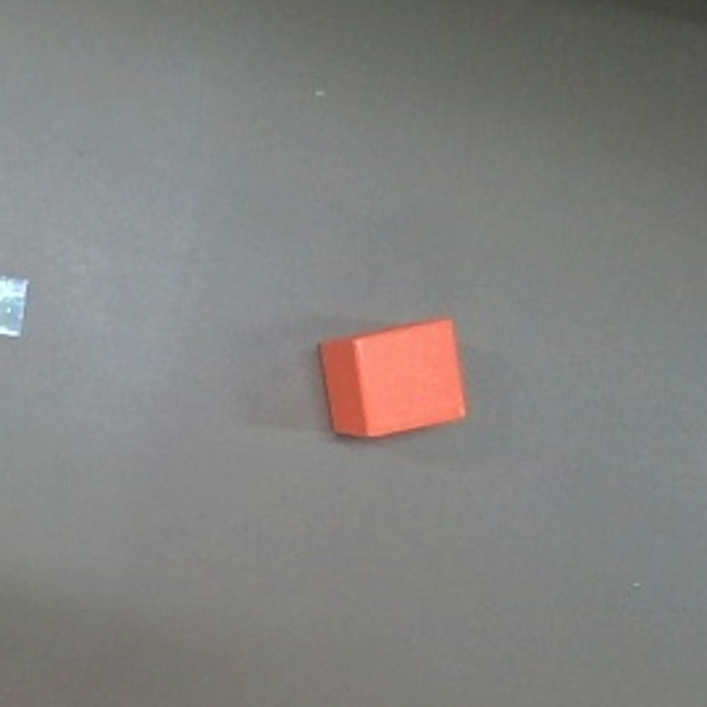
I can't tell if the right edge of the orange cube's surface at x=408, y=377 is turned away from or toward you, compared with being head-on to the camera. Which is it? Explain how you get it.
Normal (right, down, forward): [0.35, -0.04, -0.93]
Result: away

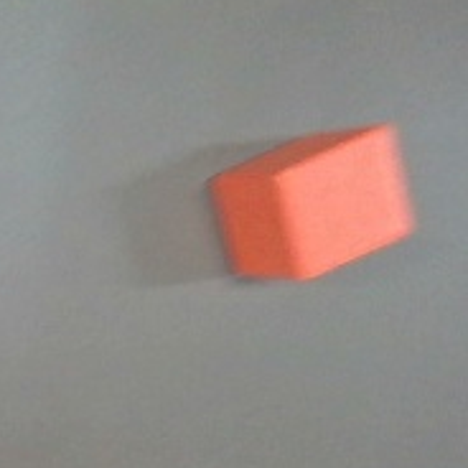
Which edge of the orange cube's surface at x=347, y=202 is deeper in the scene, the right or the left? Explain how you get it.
Normal (right, down, forward): [0.53, 0.02, -0.84]
Result: right

